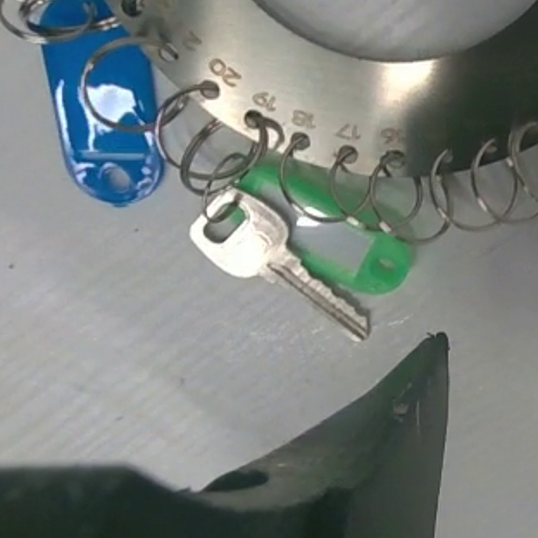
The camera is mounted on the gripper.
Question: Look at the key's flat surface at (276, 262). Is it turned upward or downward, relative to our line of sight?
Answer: downward

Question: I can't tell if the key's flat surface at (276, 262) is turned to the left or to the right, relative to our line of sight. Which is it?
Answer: to the left

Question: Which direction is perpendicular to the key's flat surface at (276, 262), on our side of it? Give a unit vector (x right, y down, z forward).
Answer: x=-0.23, y=0.39, z=-0.89

